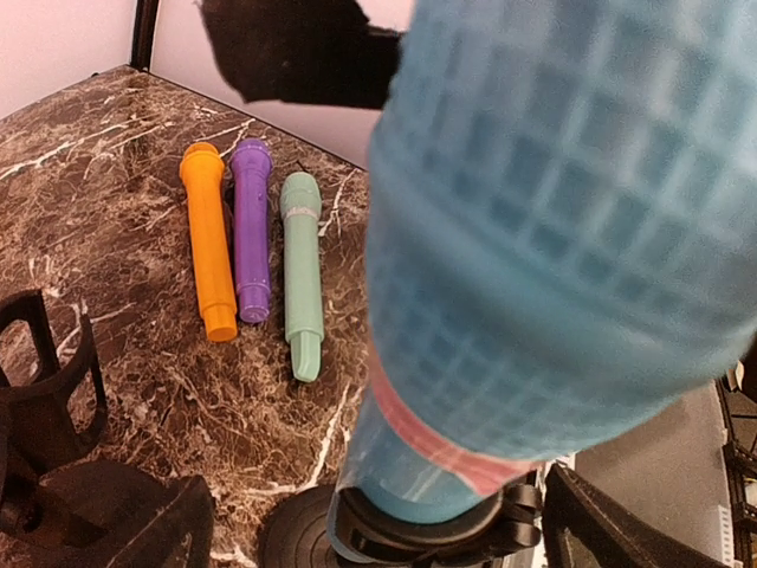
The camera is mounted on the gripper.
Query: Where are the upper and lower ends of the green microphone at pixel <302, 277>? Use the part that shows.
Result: <299, 173> and <307, 381>
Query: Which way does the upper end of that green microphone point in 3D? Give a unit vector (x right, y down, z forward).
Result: (-0.14, -0.81, 0.57)
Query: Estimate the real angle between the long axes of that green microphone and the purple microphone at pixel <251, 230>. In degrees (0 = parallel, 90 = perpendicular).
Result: 4 degrees
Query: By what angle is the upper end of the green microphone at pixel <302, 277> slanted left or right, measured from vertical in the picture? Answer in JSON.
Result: {"direction": "left", "degrees": 2}
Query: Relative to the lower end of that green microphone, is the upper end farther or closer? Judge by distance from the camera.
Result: farther
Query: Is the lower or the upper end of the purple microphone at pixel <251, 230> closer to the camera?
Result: the lower end
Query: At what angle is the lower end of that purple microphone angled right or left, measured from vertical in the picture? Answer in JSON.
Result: {"direction": "right", "degrees": 1}
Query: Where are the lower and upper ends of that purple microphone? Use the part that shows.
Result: <254, 322> and <252, 139>
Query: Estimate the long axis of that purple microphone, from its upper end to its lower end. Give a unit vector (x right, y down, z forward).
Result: (0.20, 0.82, -0.54)
